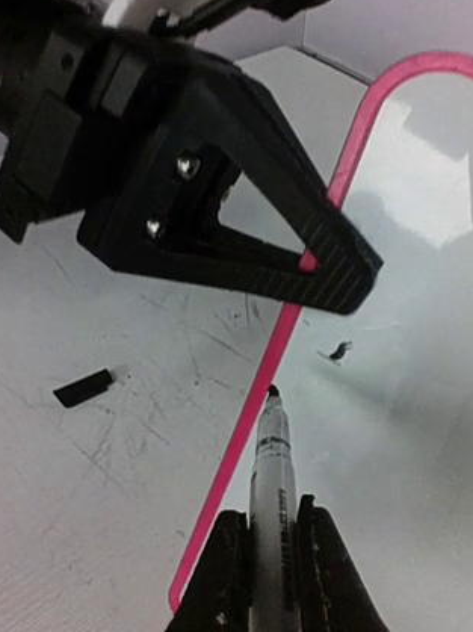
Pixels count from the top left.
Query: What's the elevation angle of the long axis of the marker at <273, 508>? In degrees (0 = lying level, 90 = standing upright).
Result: 34 degrees.
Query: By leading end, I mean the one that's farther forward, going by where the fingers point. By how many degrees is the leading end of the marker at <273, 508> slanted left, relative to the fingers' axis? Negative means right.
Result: 0
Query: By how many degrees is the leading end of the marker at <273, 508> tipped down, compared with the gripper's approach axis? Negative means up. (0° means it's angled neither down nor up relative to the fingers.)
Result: 12
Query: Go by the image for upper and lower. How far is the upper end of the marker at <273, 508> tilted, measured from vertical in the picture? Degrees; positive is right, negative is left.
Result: -1
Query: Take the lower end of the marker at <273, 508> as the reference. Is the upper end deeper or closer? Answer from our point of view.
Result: Deeper.
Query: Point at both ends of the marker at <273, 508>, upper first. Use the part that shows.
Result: <271, 386> and <276, 631>
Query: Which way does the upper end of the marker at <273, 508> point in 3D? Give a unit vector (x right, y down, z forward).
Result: [0.06, -0.33, 0.94]
